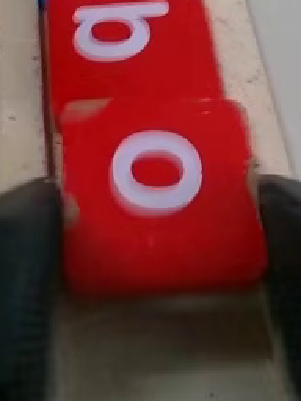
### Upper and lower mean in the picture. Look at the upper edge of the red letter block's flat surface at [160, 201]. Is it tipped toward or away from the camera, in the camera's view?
Away from the camera

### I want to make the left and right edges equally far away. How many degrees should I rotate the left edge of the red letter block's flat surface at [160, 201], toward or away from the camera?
Turn it away from the camera by 3 degrees

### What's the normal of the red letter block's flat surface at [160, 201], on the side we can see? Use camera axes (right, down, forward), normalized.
(0.03, -0.39, -0.92)

